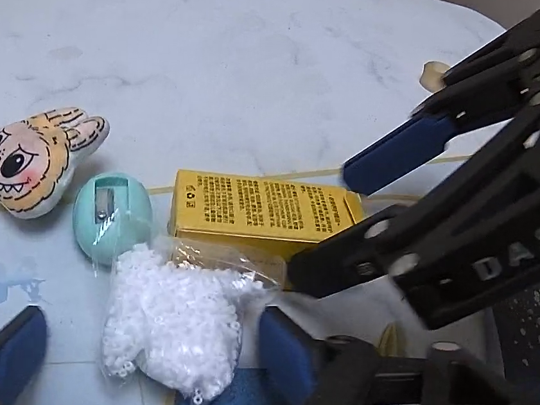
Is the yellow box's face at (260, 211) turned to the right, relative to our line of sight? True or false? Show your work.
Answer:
Normal (right, down, forward): [0.23, -0.70, -0.68]
Result: true
